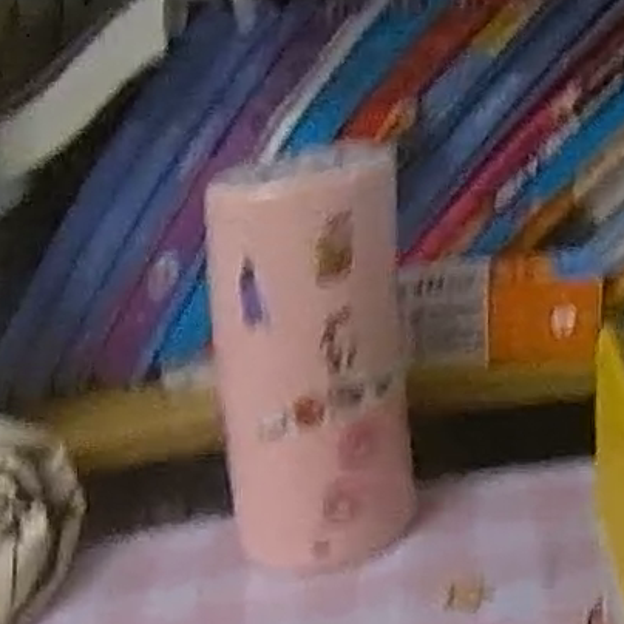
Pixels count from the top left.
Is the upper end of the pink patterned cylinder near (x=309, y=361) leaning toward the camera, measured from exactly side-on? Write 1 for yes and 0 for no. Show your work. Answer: Ends: upper (x=303, y=152); lower (x=333, y=570)
Axis, lower to upper (right, down, forward): (-0.11, -0.96, -0.27)
Result: 1
